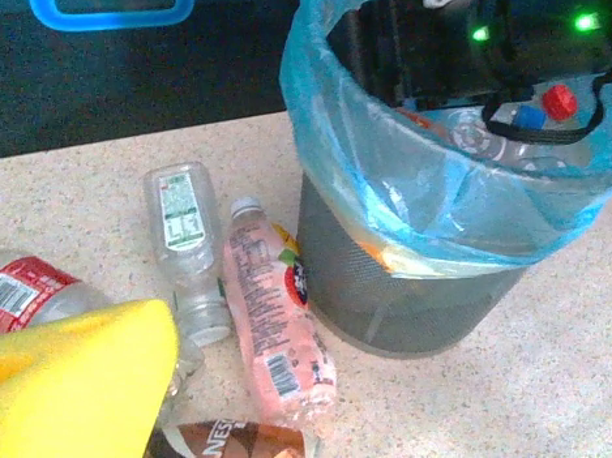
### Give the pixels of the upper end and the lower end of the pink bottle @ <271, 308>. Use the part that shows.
<242, 198> and <303, 427>

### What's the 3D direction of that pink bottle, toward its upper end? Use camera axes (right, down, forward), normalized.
[-0.29, -0.81, 0.52]

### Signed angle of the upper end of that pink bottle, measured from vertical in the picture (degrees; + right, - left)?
-15

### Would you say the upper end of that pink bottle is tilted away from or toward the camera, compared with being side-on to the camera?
away

